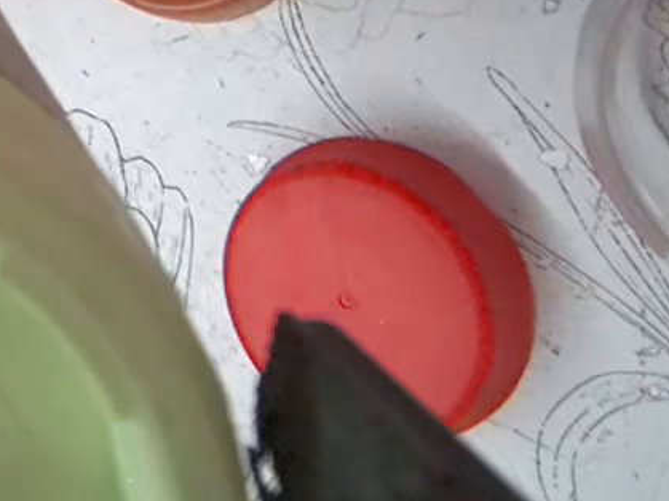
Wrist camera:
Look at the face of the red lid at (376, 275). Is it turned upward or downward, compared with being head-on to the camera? downward
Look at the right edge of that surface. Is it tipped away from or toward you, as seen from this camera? toward me
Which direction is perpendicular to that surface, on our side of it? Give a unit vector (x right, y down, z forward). [-0.24, 0.14, -0.96]
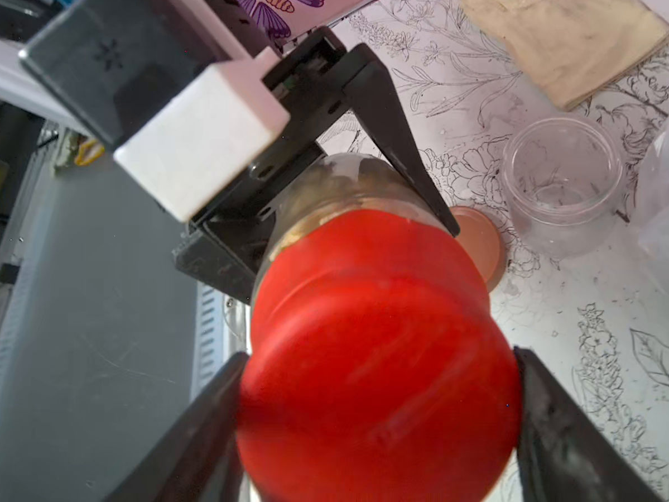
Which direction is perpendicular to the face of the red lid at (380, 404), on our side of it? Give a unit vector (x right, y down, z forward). [-0.06, 0.33, -0.94]
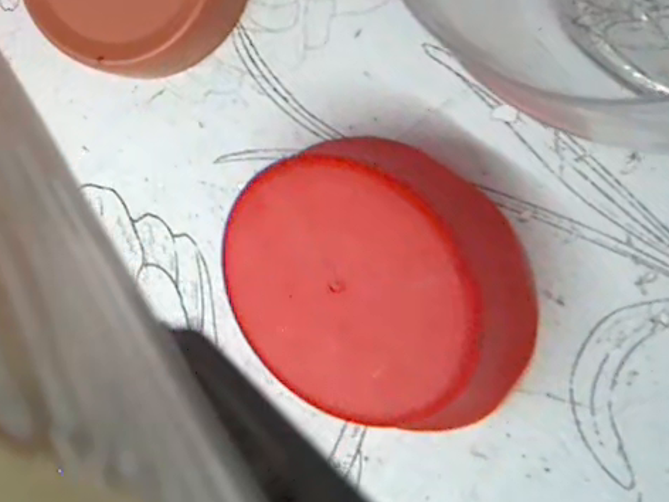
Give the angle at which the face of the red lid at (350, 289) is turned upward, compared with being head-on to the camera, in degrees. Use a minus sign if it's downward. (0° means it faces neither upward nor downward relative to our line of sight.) -7
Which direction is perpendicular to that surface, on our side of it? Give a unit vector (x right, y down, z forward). [-0.34, 0.09, -0.93]
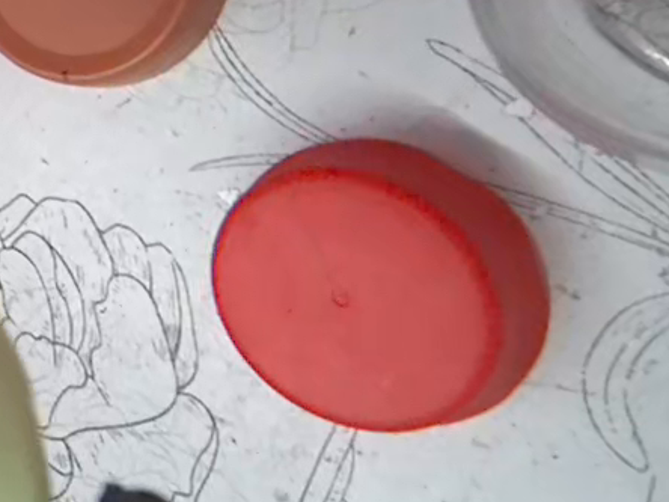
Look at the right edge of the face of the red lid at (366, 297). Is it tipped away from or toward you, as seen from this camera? toward me
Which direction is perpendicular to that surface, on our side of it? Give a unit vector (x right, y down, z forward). [-0.24, 0.18, -0.95]
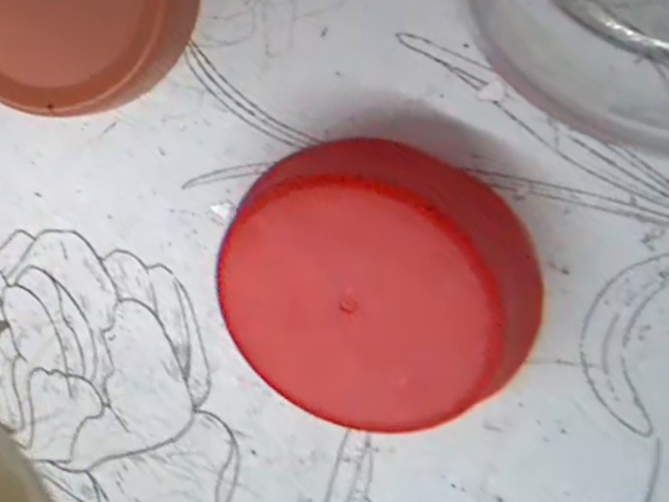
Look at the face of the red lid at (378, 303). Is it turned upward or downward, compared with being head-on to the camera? downward
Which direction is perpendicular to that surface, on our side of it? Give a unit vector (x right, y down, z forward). [-0.19, 0.23, -0.96]
